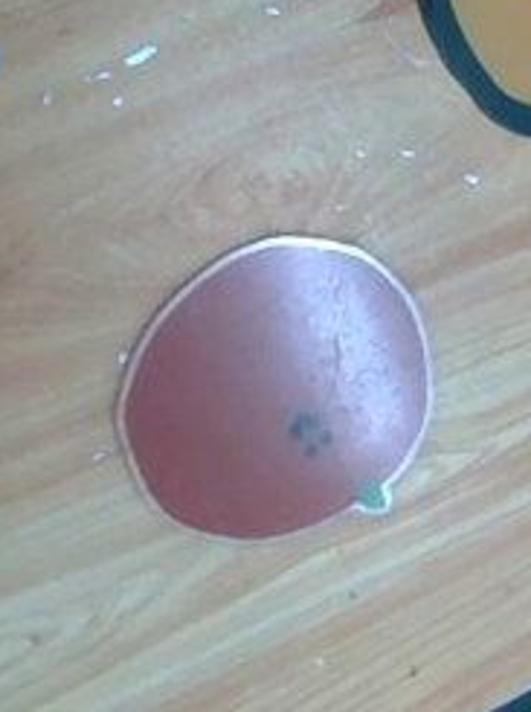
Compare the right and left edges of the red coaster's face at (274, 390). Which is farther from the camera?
Right
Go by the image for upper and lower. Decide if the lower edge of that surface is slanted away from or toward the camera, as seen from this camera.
Away
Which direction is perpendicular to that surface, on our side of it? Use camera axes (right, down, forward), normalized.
(0.27, 0.18, -0.95)
